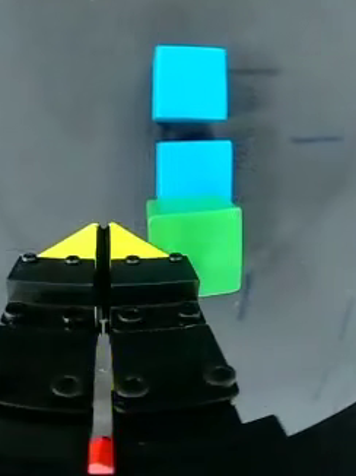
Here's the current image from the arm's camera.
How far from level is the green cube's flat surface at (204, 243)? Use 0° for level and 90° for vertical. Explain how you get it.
Normal (right, down, forward): [0.07, 0.29, -0.95]
Up: [0.11, 0.30, -0.95]
Result: 3 degrees
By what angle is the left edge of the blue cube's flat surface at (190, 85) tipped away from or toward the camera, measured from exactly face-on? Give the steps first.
Normal (right, down, forward): [0.11, 0.32, -0.94]
Result: toward the camera by 9 degrees
